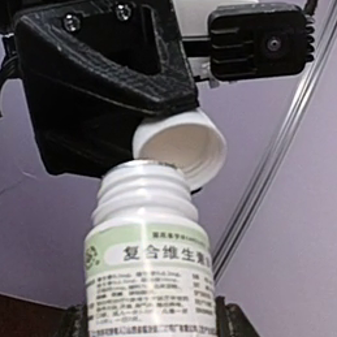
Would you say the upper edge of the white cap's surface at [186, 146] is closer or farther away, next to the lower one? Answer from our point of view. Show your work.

Normal (right, down, forward): x=0.12, y=0.58, z=-0.80
Result: closer

